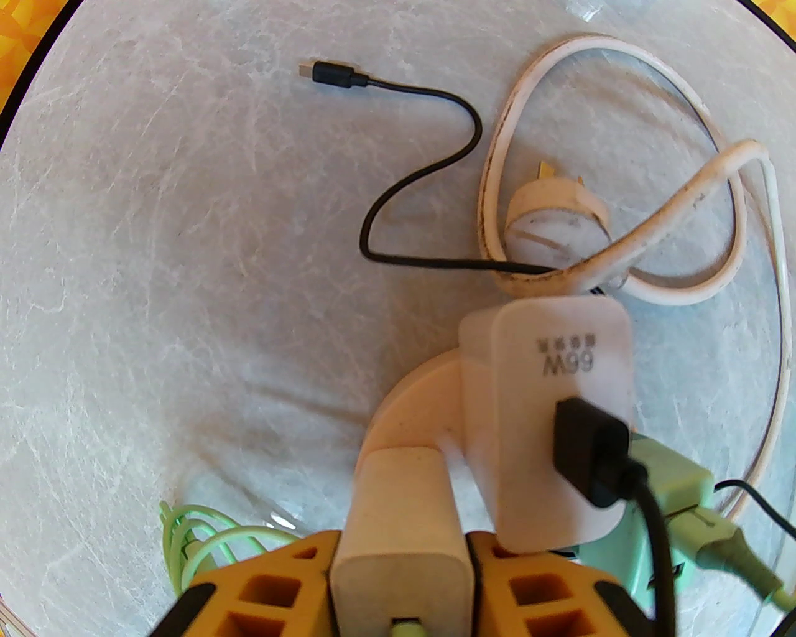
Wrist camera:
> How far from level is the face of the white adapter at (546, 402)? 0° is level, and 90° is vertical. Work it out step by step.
Normal (right, down, forward): [0.00, -0.02, -1.00]
Up: [-0.01, 0.01, -1.00]
Result: 1°
